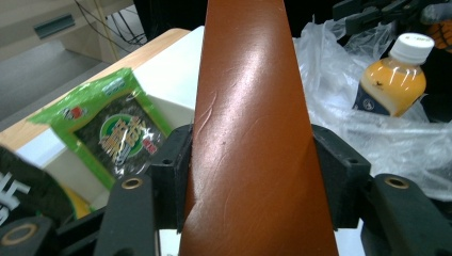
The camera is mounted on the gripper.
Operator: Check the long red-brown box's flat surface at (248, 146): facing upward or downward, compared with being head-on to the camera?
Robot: Up
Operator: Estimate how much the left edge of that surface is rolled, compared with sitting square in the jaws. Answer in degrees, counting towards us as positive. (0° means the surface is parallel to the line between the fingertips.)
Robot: 1
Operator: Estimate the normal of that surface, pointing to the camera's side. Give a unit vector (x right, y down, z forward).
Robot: [0.01, -0.53, -0.85]
